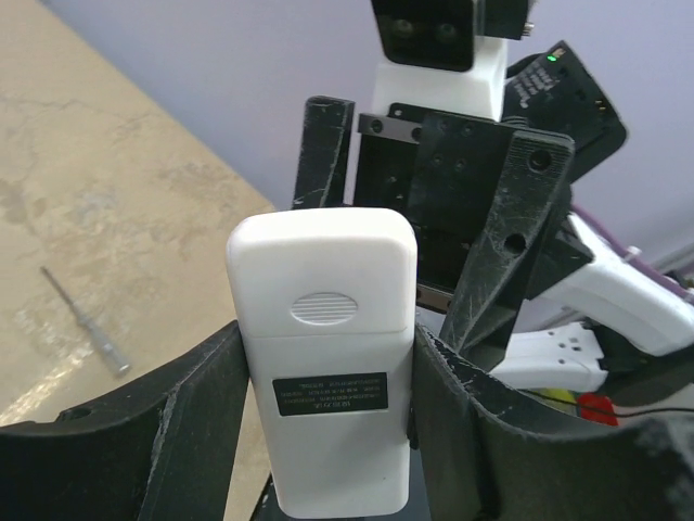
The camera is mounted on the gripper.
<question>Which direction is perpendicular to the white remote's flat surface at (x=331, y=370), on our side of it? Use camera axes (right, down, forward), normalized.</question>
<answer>x=-0.02, y=0.46, z=-0.89</answer>
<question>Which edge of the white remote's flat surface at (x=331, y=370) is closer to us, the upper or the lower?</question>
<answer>upper</answer>
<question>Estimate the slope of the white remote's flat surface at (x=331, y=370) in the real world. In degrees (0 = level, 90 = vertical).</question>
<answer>75 degrees</answer>
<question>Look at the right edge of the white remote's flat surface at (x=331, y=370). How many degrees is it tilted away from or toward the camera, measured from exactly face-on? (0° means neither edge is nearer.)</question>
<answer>toward by 4 degrees</answer>
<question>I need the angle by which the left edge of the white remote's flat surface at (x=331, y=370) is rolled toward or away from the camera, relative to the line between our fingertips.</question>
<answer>away by 1 degree</answer>
